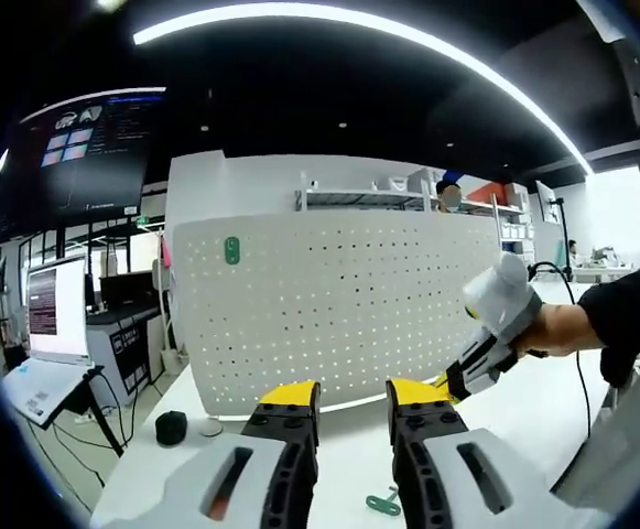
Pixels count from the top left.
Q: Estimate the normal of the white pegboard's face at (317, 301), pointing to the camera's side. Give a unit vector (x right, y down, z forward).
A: [0.16, -0.01, -0.99]
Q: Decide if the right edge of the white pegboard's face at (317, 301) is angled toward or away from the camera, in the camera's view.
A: away
